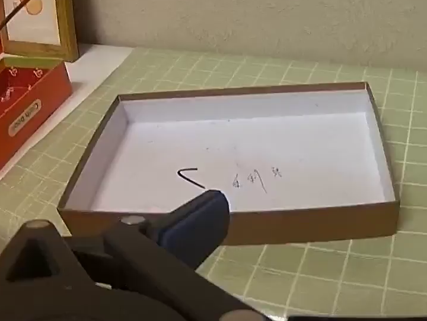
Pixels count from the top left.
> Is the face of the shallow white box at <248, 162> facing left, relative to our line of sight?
Yes.
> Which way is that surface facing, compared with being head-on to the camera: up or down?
Up.
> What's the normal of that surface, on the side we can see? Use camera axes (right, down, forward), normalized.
[-0.18, -0.76, -0.62]
